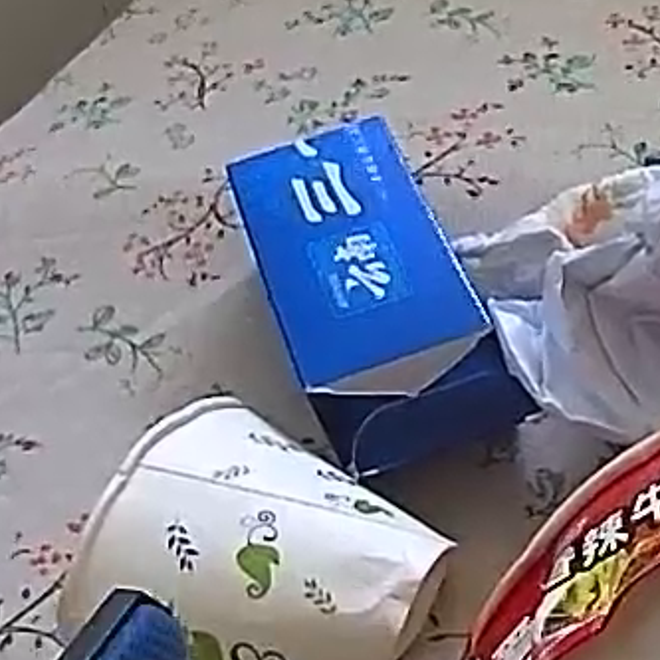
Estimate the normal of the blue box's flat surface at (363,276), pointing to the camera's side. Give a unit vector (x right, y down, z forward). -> [-0.18, -0.66, -0.73]
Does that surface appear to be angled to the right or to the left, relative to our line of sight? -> To the left
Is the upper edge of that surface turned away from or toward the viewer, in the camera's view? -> Away from the viewer
